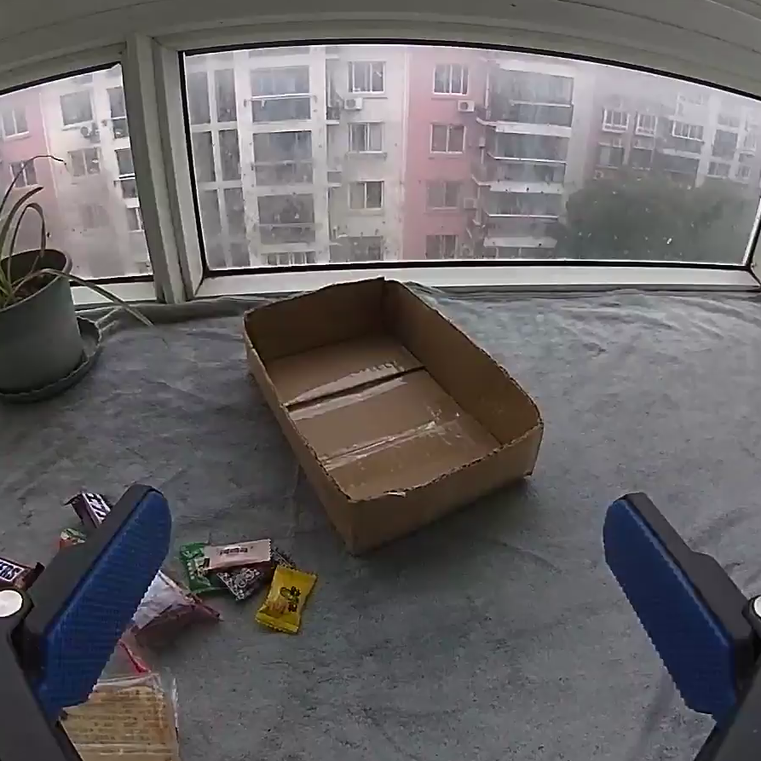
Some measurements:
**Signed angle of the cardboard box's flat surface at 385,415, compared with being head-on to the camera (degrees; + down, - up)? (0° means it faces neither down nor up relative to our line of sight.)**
-48

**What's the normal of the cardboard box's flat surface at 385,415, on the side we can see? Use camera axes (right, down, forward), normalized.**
x=-0.01, y=-0.78, z=-0.62

